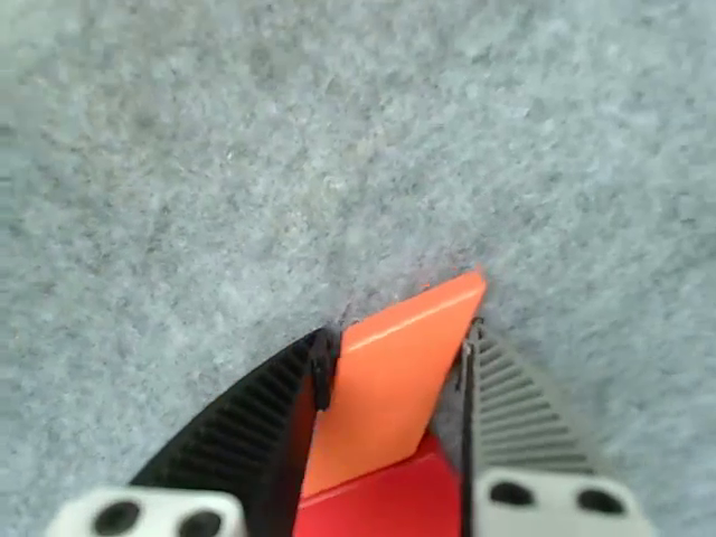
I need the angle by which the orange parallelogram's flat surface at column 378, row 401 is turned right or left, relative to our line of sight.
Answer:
5° right.
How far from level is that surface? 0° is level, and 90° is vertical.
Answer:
3°.
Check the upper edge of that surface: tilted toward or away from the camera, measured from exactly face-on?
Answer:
Toward.
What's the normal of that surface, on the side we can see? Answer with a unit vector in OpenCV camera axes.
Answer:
(0.03, 0.38, -0.92)
